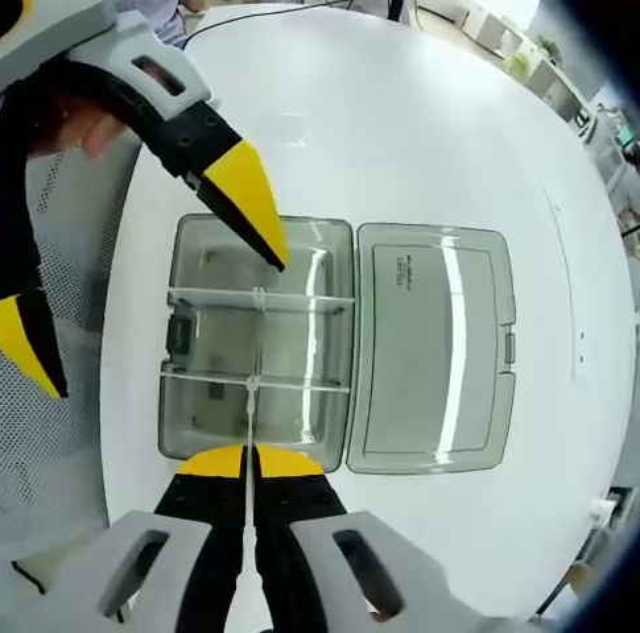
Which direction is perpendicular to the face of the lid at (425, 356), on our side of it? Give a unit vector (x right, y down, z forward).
(-0.11, -0.15, -0.98)
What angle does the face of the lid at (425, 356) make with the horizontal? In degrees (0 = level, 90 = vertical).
16°
